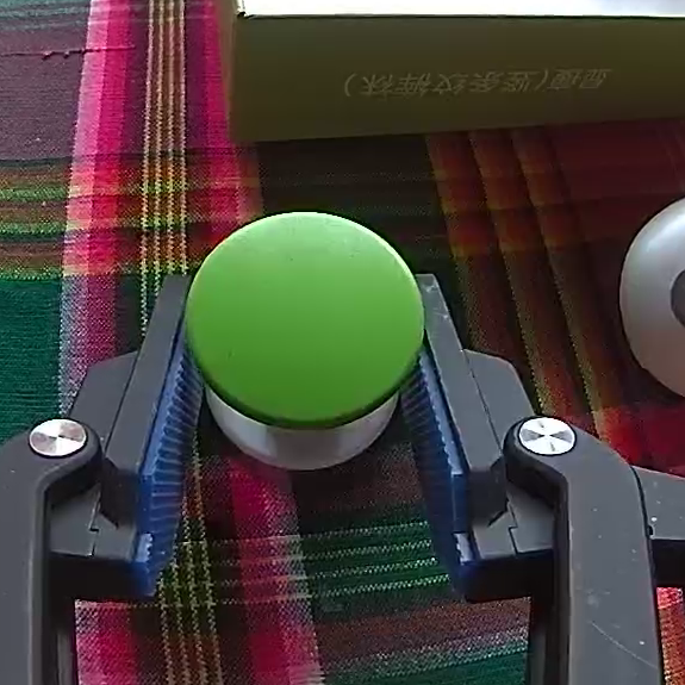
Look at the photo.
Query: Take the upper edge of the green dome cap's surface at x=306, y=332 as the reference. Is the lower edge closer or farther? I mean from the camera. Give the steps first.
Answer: Normal (right, down, forward): x=0.05, y=-0.38, z=-0.92
Result: closer
